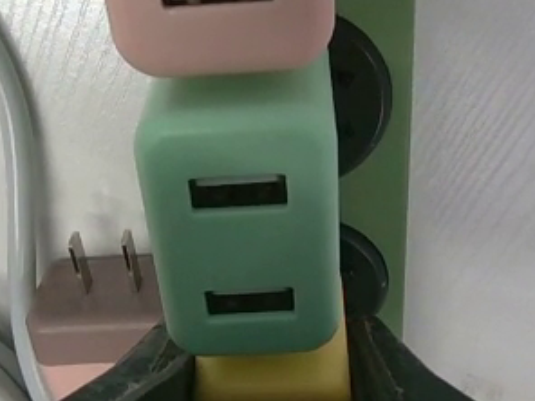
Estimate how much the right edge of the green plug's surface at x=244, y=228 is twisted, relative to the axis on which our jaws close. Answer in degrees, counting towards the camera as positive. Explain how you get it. Normal (right, down, forward): [0.03, 0.51, -0.86]
Line between the fingertips: [1.00, 0.01, -0.02]
Result: -3
